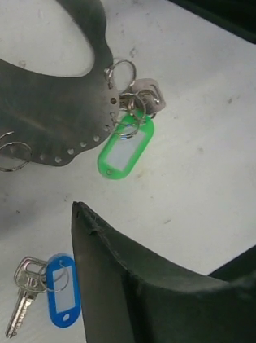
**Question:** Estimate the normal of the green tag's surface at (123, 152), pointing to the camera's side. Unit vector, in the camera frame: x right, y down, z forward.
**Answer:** [0.53, 0.10, -0.84]

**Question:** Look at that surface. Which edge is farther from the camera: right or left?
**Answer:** right

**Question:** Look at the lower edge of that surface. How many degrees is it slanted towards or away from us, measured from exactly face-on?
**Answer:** away by 4 degrees

